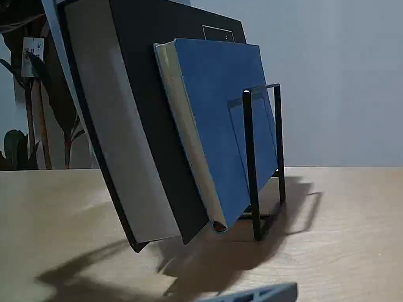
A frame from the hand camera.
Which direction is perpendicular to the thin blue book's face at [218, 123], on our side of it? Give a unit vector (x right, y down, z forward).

[0.86, -0.13, -0.49]

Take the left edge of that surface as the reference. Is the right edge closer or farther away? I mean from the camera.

farther away

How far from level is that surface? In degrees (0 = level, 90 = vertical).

82°

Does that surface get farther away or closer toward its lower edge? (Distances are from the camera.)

closer

